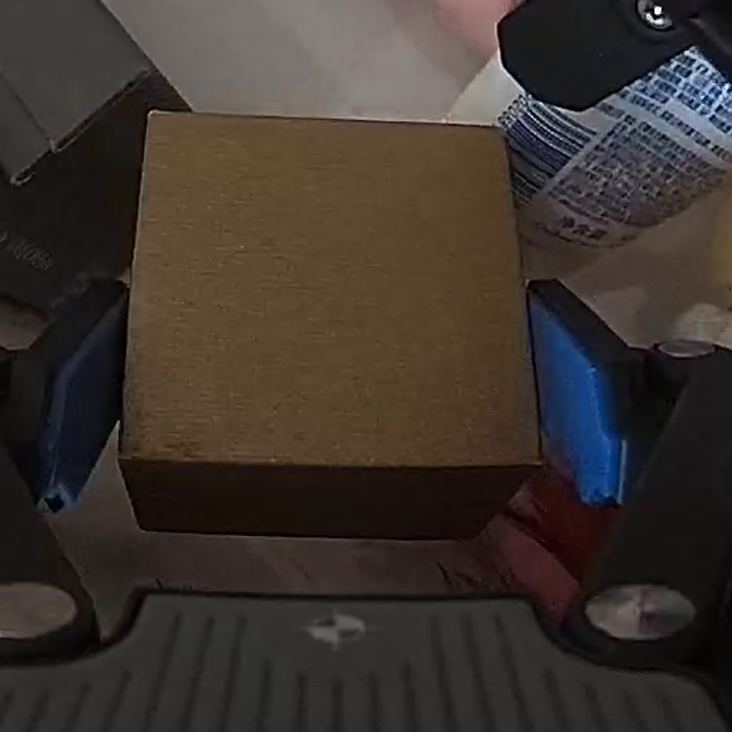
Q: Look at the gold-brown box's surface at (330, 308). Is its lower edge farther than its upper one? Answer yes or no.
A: No
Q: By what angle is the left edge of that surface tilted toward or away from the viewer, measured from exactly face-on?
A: 0 degrees
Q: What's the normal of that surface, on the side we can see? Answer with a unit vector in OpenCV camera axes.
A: x=0.04, y=-0.42, z=-0.91
